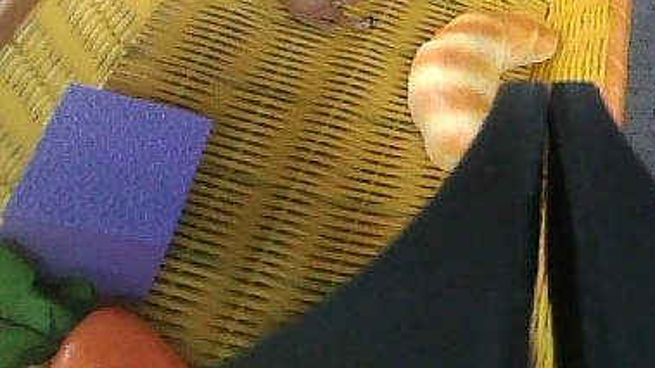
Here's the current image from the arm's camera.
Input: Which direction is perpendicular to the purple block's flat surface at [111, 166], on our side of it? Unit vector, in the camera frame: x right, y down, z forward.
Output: (0.26, -0.44, -0.86)
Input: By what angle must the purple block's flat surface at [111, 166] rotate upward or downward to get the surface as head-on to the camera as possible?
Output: Turn it 27 deg downward
